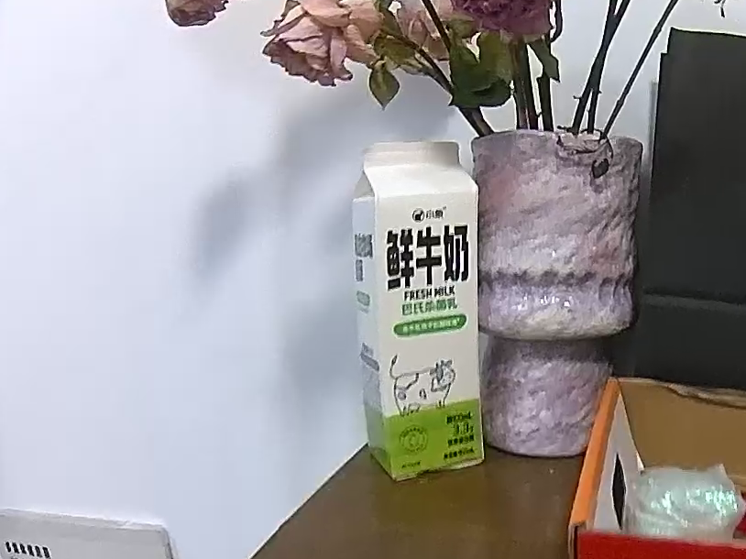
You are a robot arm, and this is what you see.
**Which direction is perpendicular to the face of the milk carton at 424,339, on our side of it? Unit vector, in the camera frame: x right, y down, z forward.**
[0.23, 0.08, -0.97]

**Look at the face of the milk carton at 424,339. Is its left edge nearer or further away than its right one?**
Nearer.

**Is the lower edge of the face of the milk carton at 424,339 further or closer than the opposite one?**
Further.

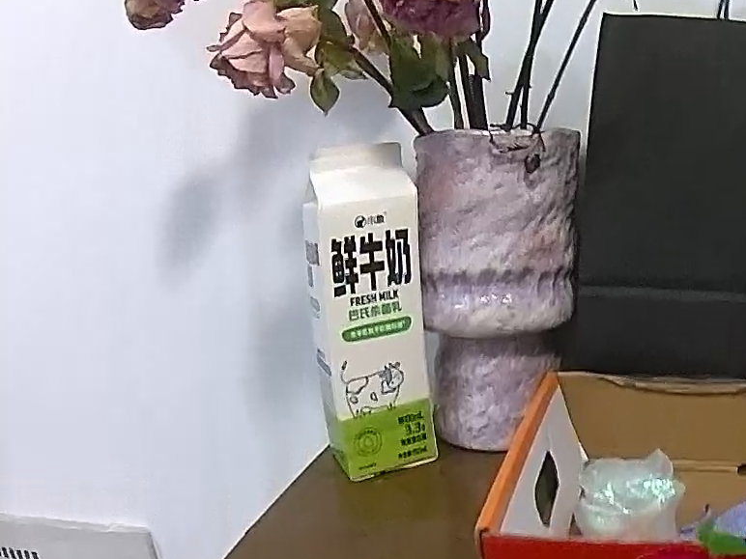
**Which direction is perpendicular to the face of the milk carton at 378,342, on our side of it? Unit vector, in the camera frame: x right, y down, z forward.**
[0.24, 0.11, -0.96]

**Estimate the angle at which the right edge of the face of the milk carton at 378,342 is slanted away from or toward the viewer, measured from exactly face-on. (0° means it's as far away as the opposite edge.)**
15° away.

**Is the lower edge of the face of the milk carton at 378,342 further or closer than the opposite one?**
Further.

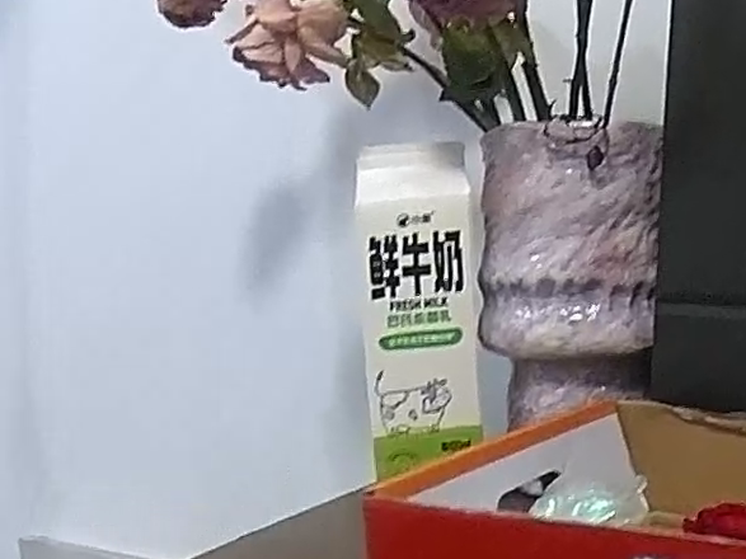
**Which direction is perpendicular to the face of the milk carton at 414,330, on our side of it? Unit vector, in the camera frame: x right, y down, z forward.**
[-0.04, 0.02, -1.00]

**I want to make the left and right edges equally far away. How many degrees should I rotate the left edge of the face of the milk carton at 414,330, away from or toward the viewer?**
0°.

